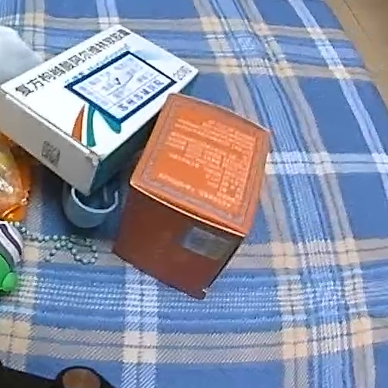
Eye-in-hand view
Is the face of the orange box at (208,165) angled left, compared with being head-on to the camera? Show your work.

Normal (right, down, forward): x=0.25, y=-0.57, z=-0.78
Result: nope

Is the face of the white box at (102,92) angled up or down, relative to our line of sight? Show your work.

Normal (right, down, forward): x=0.39, y=-0.66, z=-0.64
Result: up

